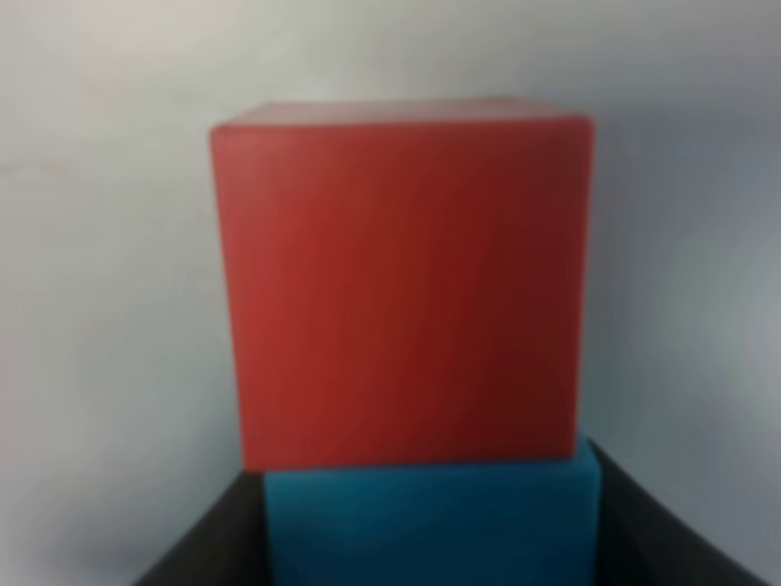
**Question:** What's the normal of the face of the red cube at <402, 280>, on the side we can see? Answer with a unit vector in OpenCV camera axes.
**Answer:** [0.02, 0.31, -0.95]

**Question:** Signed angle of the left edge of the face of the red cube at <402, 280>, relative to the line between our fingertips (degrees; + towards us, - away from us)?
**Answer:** -1

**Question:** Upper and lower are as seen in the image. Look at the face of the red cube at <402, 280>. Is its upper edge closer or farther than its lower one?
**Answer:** Closer.

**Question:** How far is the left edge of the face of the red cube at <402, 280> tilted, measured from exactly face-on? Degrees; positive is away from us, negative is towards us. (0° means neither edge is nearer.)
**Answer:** -2

